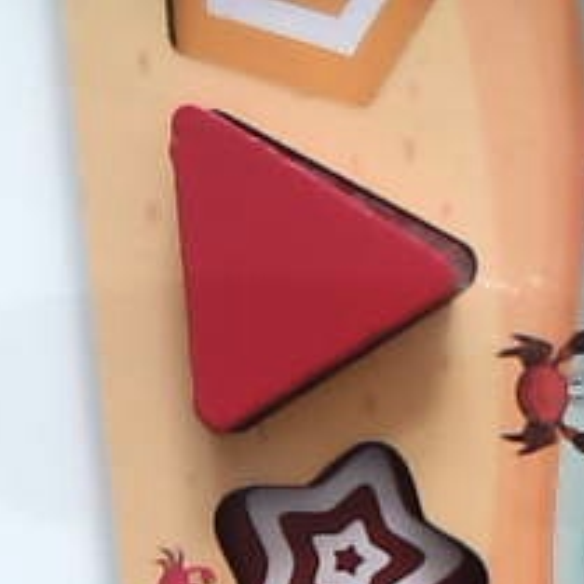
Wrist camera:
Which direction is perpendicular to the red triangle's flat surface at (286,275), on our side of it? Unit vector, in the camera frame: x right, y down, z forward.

x=-0.08, y=-0.04, z=-1.00

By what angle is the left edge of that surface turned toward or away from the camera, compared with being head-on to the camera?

5 deg away

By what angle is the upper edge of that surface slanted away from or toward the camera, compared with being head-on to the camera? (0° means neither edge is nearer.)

3 deg away

